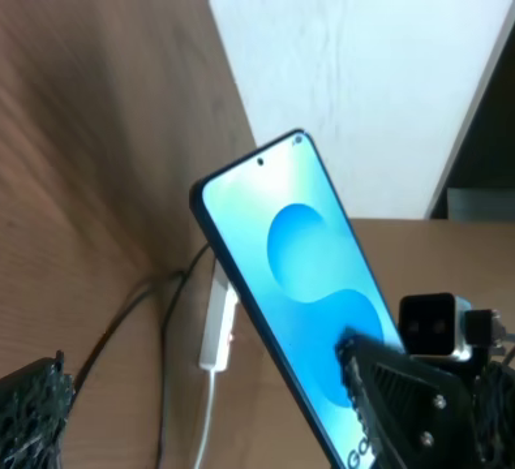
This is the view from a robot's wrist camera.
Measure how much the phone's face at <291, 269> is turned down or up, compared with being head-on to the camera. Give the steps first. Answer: Normal (right, down, forward): [0.60, -0.13, -0.79]
Result: up by 5°
